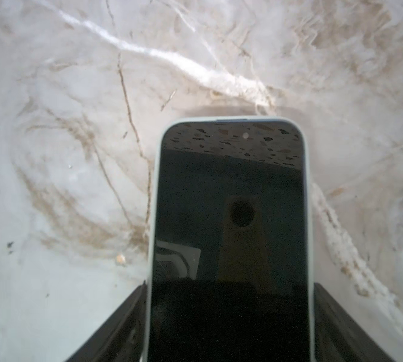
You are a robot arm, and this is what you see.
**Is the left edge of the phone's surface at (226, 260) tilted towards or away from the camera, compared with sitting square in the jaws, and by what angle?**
4° away

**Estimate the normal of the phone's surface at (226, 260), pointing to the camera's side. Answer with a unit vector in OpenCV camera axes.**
(-0.19, -0.14, -0.97)

